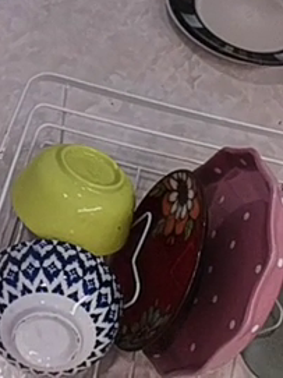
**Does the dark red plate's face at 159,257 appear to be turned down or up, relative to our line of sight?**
Up

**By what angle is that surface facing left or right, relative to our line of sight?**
Left by 60 degrees

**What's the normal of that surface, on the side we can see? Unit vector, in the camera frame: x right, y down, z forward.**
[-0.85, -0.33, -0.41]

